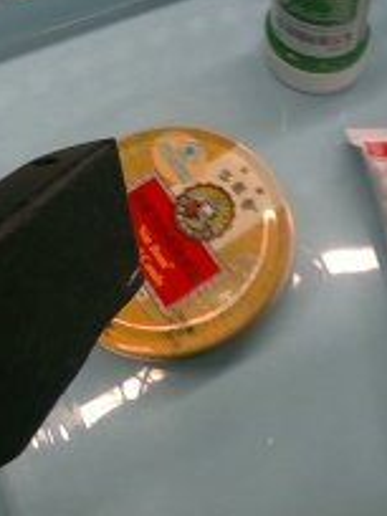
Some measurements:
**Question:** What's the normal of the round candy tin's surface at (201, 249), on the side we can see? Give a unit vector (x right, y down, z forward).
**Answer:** [-0.18, -0.27, -0.95]

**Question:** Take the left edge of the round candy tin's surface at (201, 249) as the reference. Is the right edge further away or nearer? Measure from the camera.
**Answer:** Nearer

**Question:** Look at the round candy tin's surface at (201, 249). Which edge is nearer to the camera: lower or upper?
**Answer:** The lower edge

